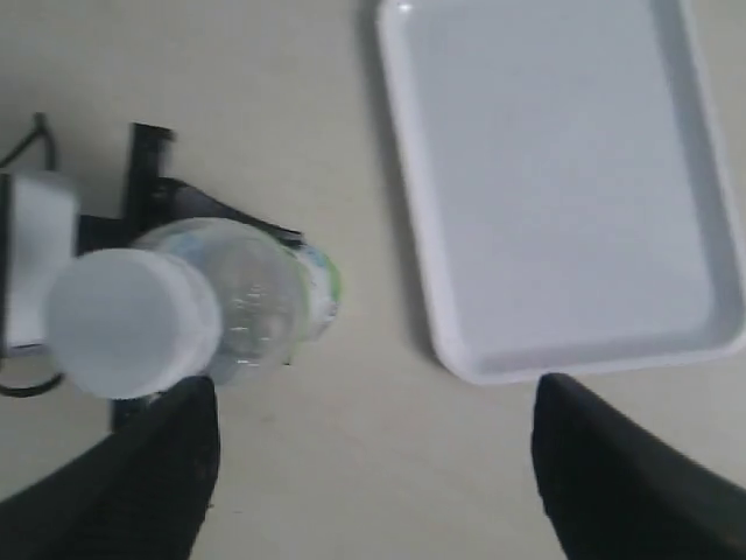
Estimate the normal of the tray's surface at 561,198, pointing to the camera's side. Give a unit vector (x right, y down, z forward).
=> [-0.06, -0.01, -1.00]
